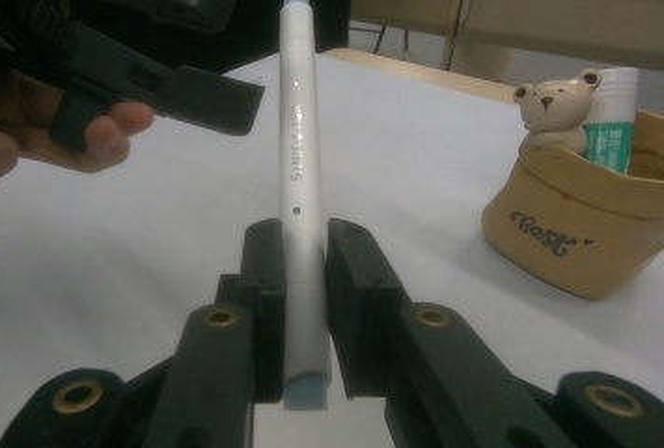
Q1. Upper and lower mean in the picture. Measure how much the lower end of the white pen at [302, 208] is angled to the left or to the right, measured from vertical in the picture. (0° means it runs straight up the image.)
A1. Right by 2 deg

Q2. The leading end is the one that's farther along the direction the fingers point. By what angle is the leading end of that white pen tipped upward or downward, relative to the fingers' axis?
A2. Up by 44 deg

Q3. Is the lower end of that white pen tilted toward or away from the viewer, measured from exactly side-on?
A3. Toward

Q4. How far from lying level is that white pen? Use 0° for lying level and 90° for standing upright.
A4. 22 deg

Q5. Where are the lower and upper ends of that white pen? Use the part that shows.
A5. [310, 409] and [294, 0]

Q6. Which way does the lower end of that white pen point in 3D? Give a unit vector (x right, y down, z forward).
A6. x=0.07, y=0.88, z=-0.46

